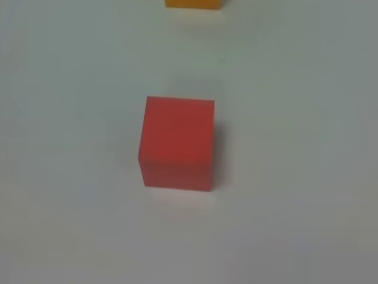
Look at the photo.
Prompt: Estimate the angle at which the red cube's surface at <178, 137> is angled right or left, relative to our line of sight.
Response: Left by 3°.

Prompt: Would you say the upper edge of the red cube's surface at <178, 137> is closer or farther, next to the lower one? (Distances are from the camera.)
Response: Farther.

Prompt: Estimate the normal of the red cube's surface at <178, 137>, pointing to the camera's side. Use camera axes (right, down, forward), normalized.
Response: (-0.03, -0.40, -0.92)

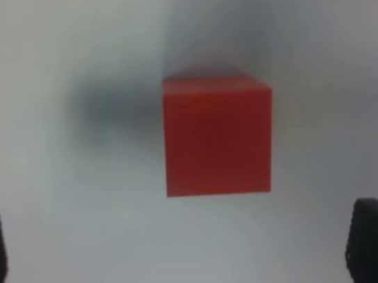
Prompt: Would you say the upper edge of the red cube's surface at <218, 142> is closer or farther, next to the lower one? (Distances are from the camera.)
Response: Closer.

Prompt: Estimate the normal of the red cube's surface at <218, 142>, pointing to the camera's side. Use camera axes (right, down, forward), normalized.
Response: (0.08, 0.24, -0.97)

